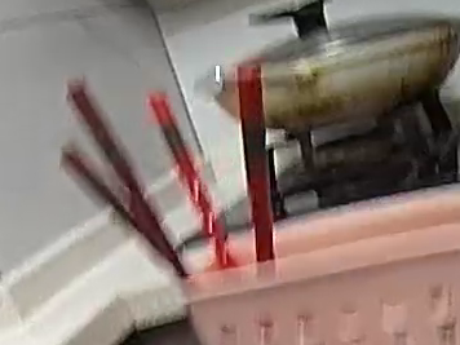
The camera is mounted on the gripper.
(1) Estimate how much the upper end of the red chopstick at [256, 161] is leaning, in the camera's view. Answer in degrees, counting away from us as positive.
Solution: -27
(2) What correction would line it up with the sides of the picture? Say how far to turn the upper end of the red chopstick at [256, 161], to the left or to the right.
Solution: Turn it 5° right
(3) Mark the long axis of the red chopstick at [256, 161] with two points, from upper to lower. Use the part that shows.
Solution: [248, 62] and [266, 262]
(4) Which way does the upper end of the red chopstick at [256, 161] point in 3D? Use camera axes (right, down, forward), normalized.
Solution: [-0.12, -0.88, -0.46]
